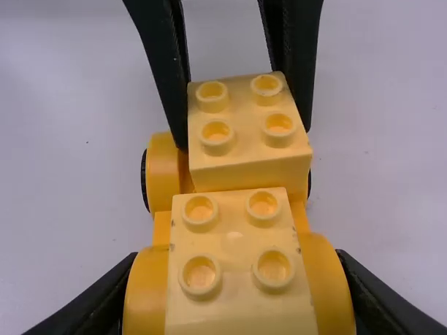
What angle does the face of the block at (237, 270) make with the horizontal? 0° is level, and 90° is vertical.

1°

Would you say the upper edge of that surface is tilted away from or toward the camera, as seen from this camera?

away

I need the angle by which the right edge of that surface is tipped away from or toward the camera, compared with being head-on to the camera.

1° toward

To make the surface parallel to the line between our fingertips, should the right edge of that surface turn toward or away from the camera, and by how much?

turn it 1° away from the camera

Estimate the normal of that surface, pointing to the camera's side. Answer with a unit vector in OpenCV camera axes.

x=-0.06, y=-0.60, z=-0.80

